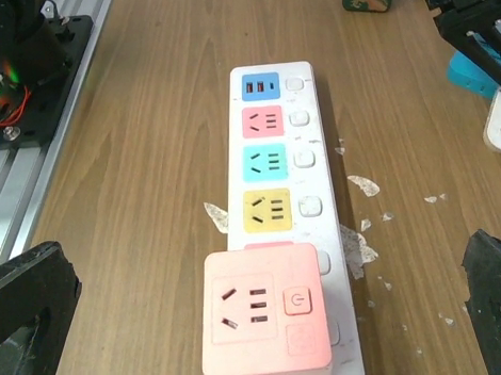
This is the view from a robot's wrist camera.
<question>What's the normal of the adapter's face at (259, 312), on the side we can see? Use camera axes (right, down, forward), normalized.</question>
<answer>(-0.13, -0.52, -0.84)</answer>
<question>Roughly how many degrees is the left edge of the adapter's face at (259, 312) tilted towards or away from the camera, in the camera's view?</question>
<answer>away from the camera by 7°</answer>
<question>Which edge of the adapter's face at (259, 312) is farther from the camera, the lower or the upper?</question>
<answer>the upper edge</answer>
